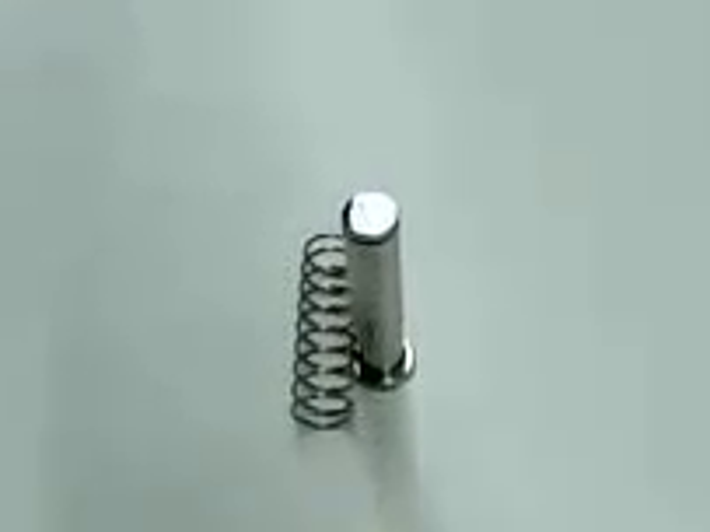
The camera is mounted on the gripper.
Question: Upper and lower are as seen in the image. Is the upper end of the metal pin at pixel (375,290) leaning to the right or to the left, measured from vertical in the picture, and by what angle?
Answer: Left by 5°

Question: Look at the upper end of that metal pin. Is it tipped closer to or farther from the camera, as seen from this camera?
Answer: Closer

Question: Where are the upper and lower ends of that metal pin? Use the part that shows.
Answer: (368,193) and (384,387)

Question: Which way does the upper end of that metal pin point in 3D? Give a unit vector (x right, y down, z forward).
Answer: x=-0.07, y=-0.62, z=-0.78

